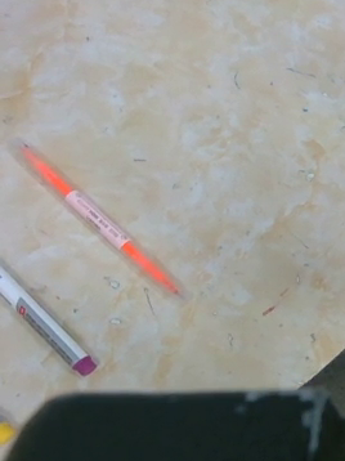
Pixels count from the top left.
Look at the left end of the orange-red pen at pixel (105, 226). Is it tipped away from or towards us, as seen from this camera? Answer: away from us
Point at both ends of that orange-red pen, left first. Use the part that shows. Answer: (20, 148) and (178, 294)
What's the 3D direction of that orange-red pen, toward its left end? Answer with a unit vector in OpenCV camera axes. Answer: (-0.66, -0.67, 0.34)
